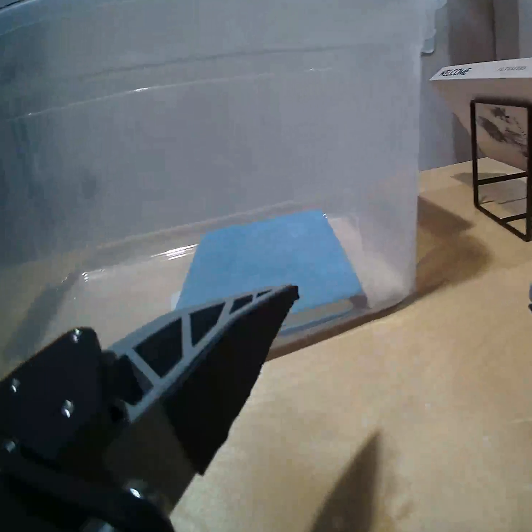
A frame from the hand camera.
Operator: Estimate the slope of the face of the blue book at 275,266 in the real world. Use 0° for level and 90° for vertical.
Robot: 85°
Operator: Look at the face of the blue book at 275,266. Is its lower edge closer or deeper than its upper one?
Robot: deeper
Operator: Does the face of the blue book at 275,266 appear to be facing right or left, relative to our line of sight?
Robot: right
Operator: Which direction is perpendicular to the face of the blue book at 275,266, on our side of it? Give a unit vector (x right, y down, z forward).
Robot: [0.15, 0.49, -0.86]
